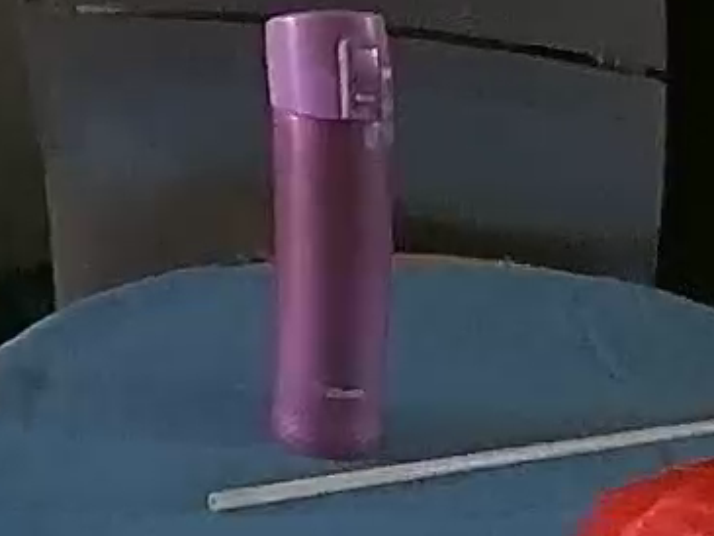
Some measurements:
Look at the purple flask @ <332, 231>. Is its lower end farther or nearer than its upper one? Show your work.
Ends: lower <323, 455>; upper <322, 8>
Axis, upper to lower (right, down, forward): (-0.08, 0.94, 0.33)
Result: farther
